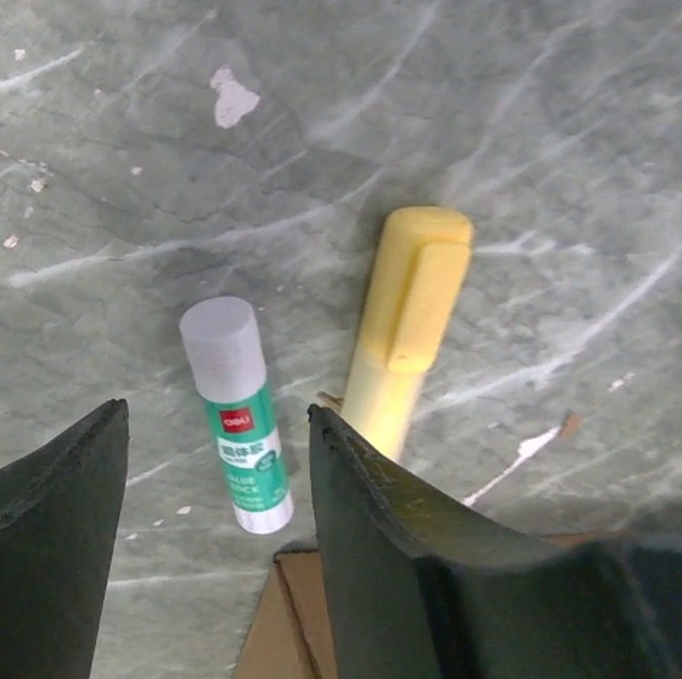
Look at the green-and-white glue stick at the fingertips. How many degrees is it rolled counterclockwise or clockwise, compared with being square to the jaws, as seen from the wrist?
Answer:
11° counterclockwise
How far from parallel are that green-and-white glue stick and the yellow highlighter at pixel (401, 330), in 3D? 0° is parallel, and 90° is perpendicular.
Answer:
16°
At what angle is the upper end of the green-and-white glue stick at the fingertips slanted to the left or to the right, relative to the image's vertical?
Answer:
13° to the left
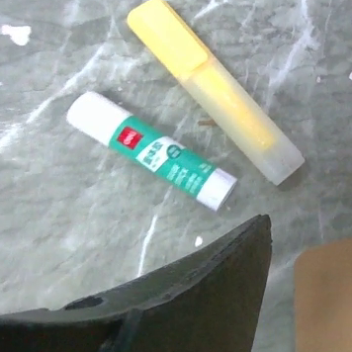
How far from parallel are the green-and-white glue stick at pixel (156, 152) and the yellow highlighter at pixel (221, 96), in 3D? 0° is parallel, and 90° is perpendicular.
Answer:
17°
